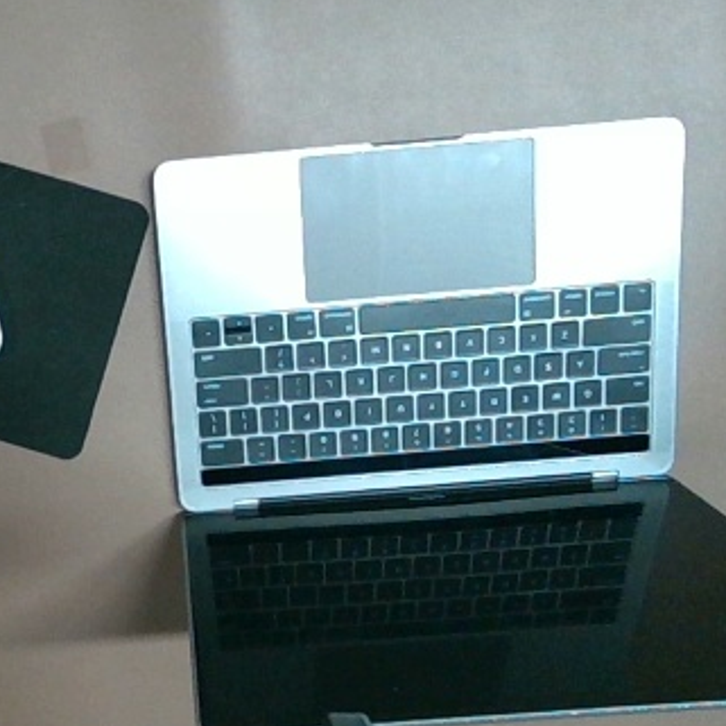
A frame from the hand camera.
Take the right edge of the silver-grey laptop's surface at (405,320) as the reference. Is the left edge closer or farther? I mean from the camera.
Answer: closer
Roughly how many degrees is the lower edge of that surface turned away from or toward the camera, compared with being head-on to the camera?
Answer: 6° away
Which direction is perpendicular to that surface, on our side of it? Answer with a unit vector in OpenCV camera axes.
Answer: x=0.23, y=0.15, z=-0.96
